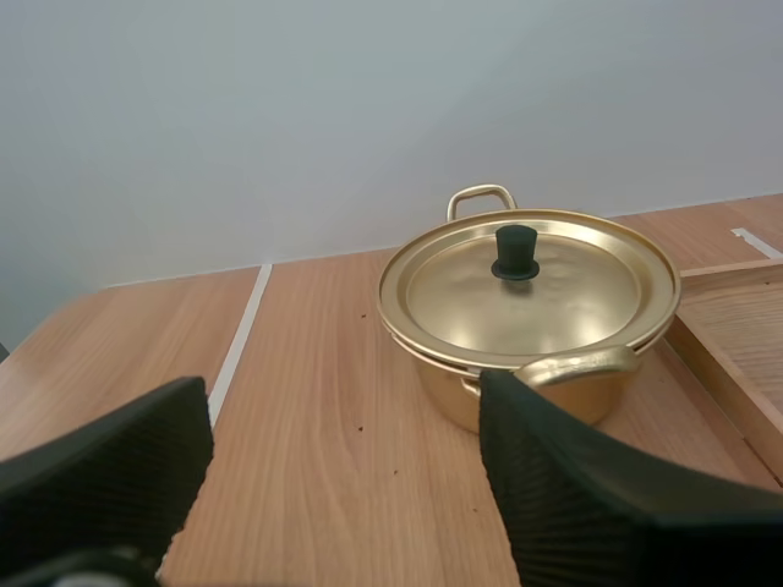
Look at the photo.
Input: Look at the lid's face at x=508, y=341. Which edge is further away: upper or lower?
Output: upper
